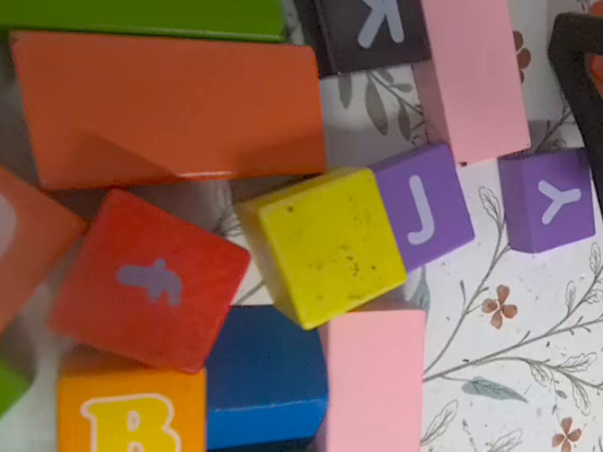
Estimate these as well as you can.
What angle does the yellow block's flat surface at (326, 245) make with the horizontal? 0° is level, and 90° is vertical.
3°
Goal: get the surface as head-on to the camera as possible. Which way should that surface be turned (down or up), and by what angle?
Turn it 3° up
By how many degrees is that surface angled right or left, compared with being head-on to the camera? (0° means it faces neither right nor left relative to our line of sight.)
16° right
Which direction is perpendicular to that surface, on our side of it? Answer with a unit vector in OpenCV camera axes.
[0.23, 0.03, -0.97]
